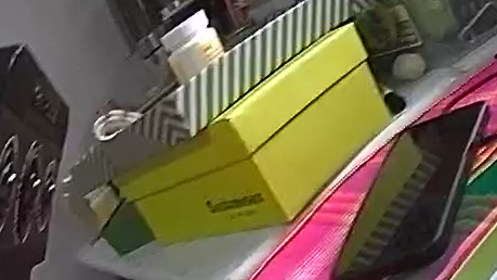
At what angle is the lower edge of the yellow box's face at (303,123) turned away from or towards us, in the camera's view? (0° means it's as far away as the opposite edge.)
9 degrees towards
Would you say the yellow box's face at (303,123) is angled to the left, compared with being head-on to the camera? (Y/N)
N
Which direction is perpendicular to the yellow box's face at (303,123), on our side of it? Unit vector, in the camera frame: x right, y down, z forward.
[0.51, -0.12, -0.85]
